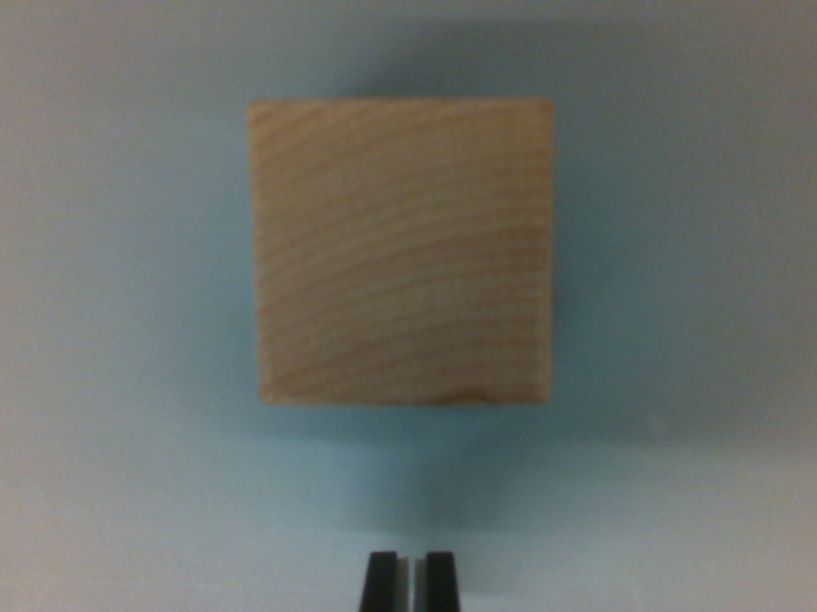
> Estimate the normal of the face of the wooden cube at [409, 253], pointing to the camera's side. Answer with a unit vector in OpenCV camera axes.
(-0.01, 0.10, -0.99)
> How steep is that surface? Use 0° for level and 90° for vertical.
1 degree
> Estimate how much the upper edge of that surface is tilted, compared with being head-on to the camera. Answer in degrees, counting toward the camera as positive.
2
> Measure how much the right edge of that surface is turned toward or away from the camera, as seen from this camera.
0 degrees
